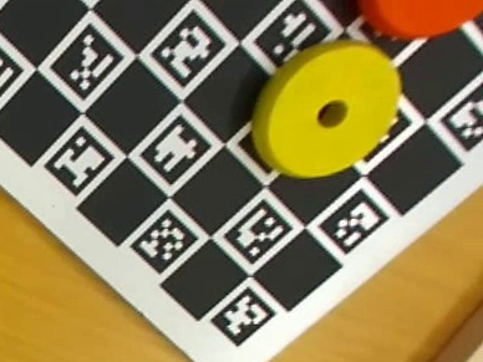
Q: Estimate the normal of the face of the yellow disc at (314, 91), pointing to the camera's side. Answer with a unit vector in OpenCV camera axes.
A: (0.44, 0.23, -0.87)
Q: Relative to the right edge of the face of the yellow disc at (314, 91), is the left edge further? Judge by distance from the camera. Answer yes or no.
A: No
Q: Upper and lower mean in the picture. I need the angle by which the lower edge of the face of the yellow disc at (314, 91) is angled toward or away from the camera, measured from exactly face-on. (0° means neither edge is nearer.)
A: 11° away
